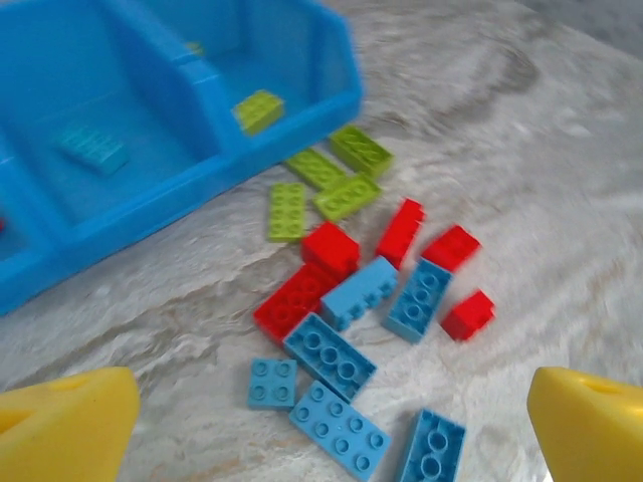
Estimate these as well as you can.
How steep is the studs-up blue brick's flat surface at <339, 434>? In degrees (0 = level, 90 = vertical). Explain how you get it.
Normal (right, down, forward): [0.06, -0.56, -0.83]
Up: [0.05, -0.55, -0.83]
Result: 1 deg
